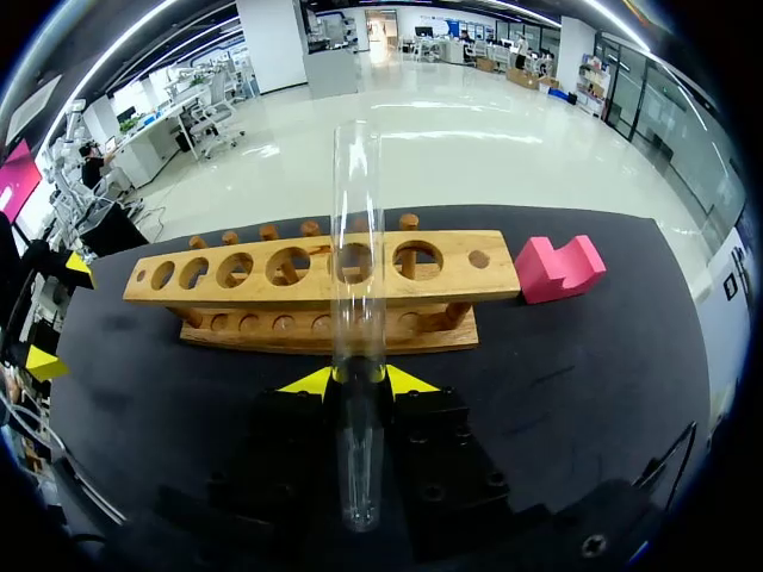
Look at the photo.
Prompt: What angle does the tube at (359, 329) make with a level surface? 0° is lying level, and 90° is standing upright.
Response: 31 deg

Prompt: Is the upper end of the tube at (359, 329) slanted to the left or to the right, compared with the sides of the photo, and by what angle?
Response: left by 1 deg

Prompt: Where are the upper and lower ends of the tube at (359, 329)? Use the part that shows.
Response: (357, 122) and (365, 532)

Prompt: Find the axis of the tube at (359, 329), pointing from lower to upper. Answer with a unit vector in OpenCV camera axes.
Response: [-0.02, -1.00, 0.02]

